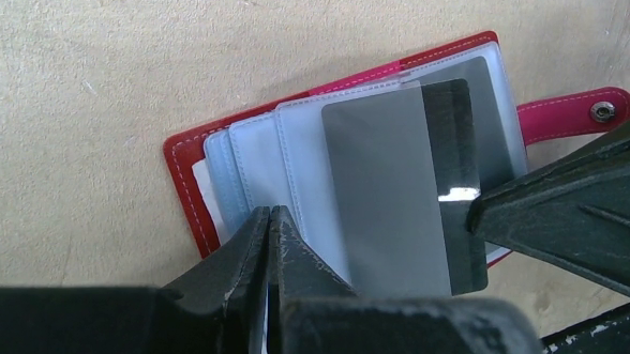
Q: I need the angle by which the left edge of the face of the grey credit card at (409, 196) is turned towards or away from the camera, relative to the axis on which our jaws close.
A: 1 degree towards the camera
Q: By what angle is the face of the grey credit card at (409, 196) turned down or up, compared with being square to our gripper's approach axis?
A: 42 degrees up
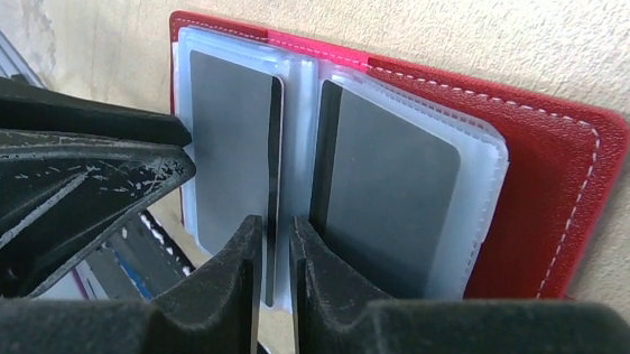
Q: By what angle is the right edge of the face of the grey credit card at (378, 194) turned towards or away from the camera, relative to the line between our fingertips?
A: 54 degrees towards the camera
